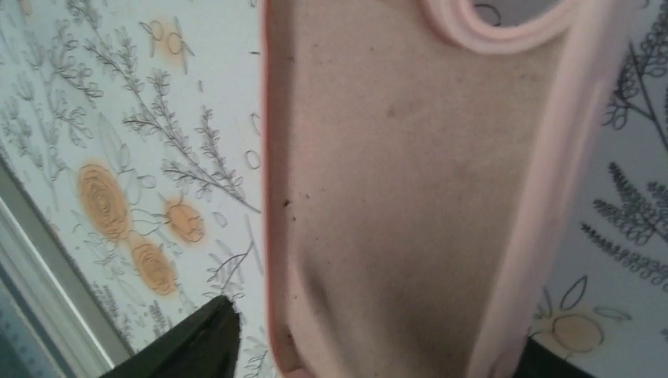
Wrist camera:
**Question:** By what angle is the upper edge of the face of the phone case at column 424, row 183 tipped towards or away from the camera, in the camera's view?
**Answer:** towards by 15°

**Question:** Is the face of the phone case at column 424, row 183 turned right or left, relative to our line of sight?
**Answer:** left

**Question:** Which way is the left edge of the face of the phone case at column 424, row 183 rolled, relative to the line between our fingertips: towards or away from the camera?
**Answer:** away

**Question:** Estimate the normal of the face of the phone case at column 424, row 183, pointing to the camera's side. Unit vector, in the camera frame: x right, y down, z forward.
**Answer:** x=-0.45, y=0.27, z=-0.85

